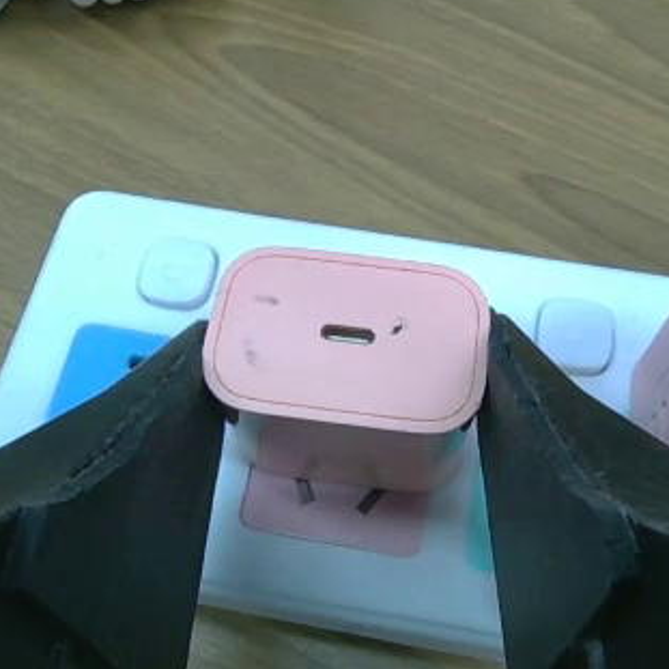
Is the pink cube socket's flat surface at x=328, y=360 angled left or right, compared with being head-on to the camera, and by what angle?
0 degrees
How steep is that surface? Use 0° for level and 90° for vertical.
5 degrees
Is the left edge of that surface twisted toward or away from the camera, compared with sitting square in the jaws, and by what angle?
4 degrees toward the camera
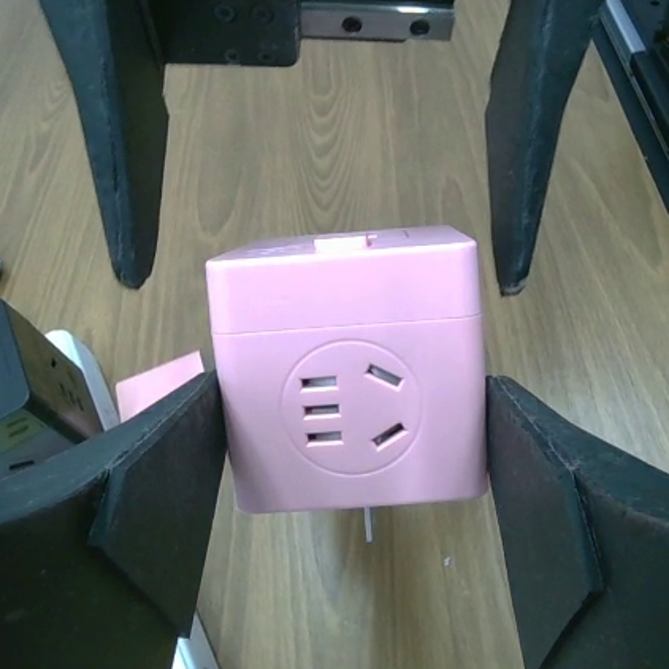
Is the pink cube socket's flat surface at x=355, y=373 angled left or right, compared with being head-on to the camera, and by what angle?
3 degrees left
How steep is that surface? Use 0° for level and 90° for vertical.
46 degrees
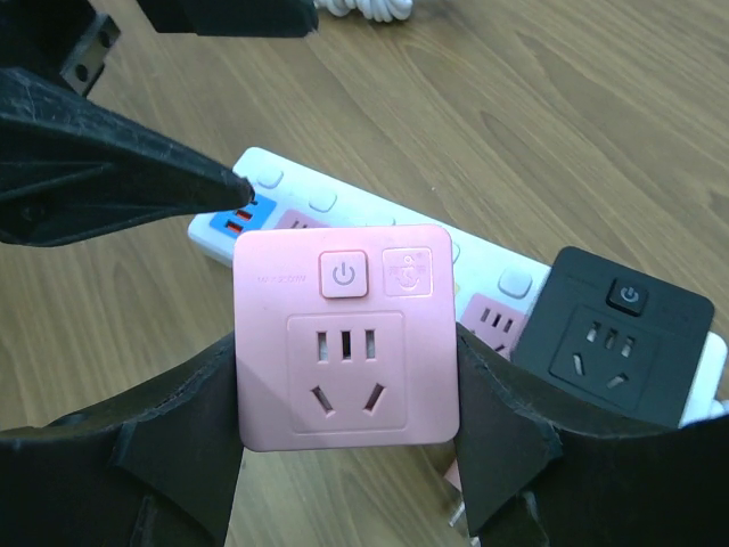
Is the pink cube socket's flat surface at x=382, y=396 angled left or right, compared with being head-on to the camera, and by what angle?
3 degrees right
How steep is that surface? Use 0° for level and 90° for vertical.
23 degrees
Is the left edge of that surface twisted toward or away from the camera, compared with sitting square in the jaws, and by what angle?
1 degree toward the camera
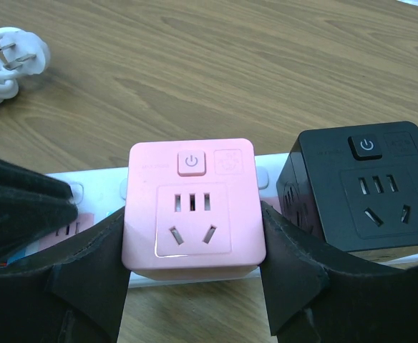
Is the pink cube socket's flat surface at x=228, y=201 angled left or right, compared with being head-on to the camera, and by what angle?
6 degrees right
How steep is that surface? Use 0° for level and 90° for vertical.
7 degrees
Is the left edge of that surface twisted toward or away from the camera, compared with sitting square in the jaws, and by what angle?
2 degrees toward the camera
